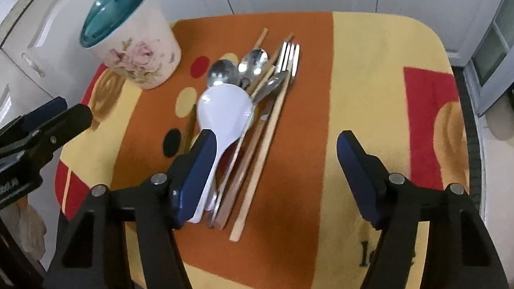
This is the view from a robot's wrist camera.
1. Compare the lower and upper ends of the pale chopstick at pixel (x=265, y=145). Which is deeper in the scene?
The upper end.
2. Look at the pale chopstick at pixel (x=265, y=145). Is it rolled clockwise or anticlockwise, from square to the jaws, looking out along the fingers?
Clockwise.
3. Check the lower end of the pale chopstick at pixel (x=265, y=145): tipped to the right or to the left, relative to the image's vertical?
To the left.
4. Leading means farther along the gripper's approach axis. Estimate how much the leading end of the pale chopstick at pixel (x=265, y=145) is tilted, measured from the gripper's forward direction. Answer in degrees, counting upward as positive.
46
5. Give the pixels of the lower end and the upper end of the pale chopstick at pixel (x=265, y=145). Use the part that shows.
(x=233, y=241) and (x=296, y=48)
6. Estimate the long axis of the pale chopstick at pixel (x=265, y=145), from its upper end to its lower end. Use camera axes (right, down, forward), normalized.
[-0.31, 0.93, -0.18]
